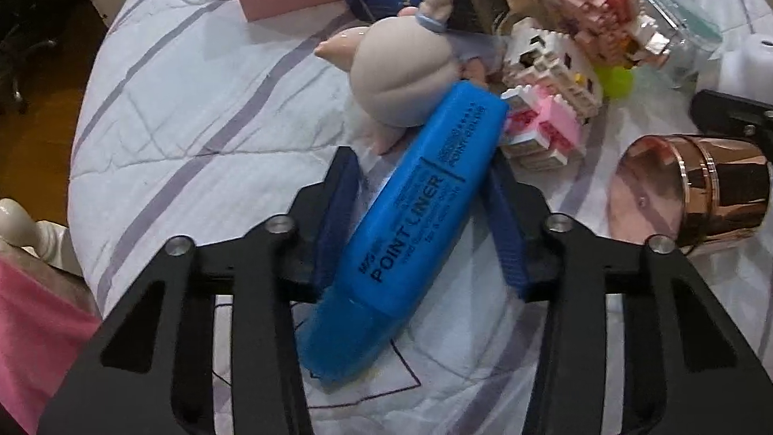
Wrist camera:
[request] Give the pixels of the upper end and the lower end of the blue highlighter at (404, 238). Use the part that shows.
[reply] (481, 88) and (318, 379)
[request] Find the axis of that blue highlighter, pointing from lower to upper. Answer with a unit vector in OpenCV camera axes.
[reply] (0.49, -0.86, 0.14)
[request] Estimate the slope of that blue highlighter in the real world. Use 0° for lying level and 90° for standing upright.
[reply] 5°.
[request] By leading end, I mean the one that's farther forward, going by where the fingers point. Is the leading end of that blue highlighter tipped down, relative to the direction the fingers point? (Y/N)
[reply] N
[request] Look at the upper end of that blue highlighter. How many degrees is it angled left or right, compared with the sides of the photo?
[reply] 29° right.
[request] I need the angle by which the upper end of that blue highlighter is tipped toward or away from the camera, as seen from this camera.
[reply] 8° away from the camera.
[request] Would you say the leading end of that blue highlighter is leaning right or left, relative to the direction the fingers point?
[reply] Right.
